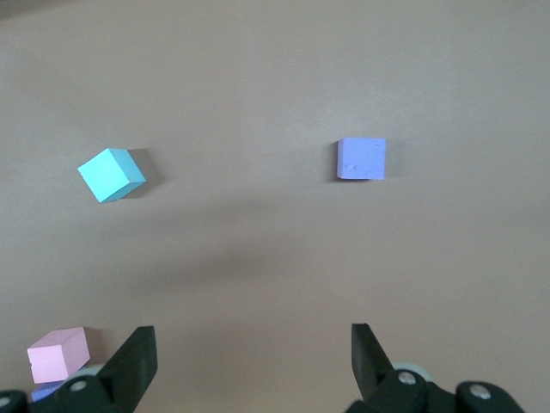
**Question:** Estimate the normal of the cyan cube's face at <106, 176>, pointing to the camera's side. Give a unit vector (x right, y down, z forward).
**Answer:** [-0.04, 0.12, -0.99]

